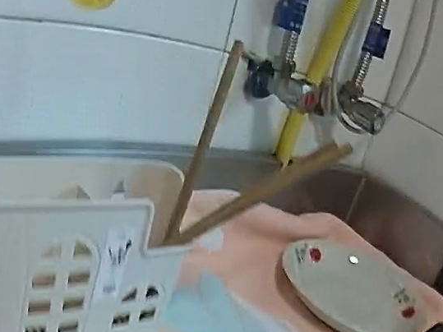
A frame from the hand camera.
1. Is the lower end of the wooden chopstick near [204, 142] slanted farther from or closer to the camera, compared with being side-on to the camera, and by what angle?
closer by 1 degree
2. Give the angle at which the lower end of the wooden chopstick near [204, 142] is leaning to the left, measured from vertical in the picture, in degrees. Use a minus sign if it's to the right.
20
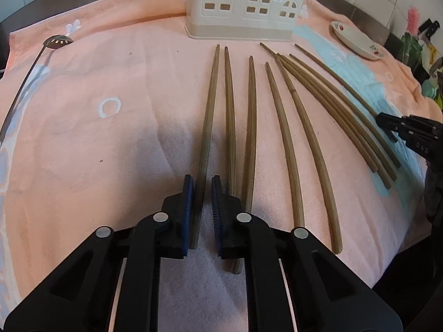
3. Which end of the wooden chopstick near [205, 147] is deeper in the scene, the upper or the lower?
upper
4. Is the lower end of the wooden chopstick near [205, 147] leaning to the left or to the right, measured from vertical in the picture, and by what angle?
left by 7 degrees
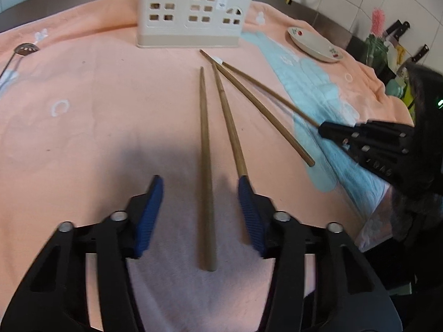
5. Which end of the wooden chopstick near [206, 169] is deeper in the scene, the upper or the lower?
upper
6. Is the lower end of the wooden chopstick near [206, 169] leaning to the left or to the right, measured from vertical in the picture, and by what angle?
right by 3 degrees
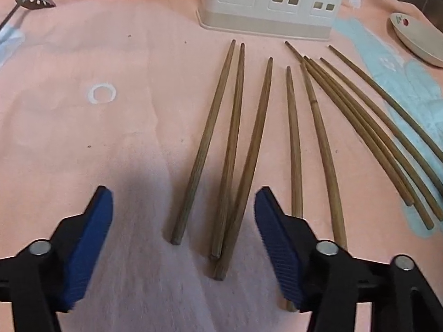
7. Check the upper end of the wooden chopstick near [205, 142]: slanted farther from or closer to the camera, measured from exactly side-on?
farther
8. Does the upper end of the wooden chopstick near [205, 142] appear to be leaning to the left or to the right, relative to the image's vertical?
right
